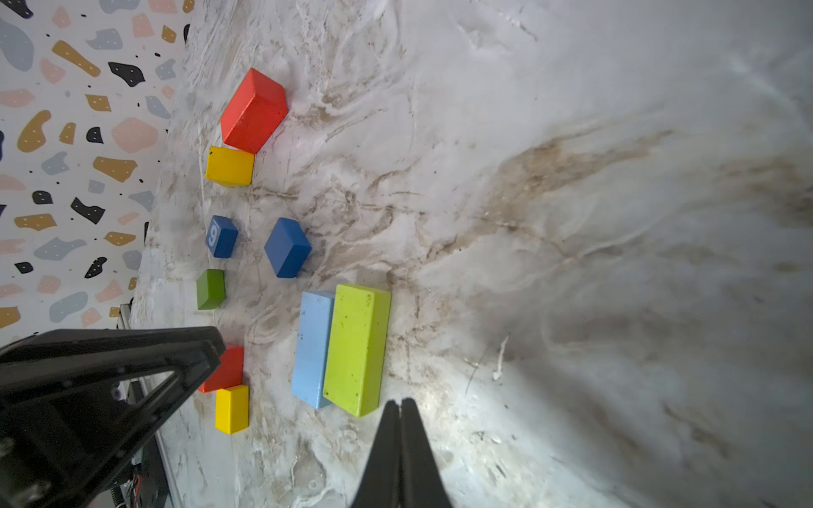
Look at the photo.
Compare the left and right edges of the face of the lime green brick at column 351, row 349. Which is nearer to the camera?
the right edge
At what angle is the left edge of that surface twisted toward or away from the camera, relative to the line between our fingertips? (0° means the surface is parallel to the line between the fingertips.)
away from the camera by 37°
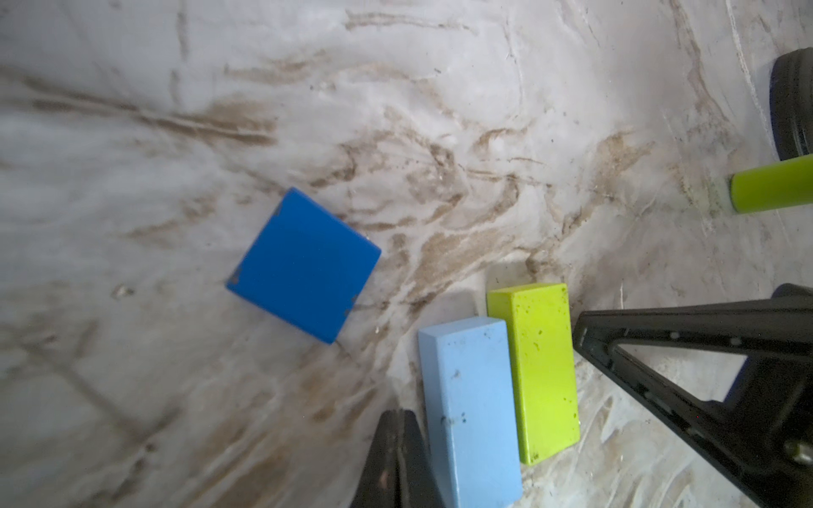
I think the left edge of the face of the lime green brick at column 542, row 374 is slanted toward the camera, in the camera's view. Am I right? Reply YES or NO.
YES
